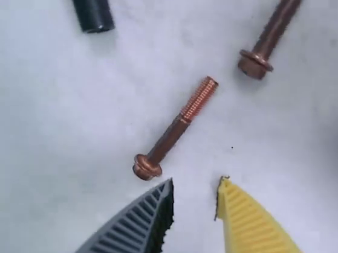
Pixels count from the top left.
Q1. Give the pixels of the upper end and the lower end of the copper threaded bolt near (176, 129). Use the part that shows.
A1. (214, 80) and (139, 177)

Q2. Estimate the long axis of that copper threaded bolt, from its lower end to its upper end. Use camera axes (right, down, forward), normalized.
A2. [0.58, -0.76, -0.28]

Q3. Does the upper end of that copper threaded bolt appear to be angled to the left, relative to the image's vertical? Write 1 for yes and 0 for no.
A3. 0

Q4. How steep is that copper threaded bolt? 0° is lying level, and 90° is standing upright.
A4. 2 degrees

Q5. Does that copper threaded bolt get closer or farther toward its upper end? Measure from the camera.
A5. closer

